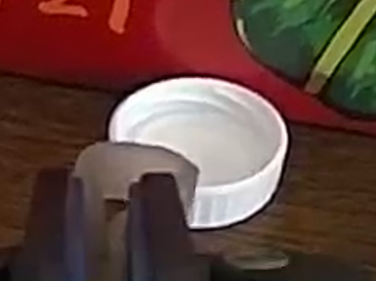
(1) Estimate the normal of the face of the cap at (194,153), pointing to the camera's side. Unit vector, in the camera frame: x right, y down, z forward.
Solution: [0.00, -0.62, -0.78]
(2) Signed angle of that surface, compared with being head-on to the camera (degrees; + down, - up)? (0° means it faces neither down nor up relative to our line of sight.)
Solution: -38
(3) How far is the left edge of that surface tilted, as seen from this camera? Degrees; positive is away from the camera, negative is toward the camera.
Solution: 0
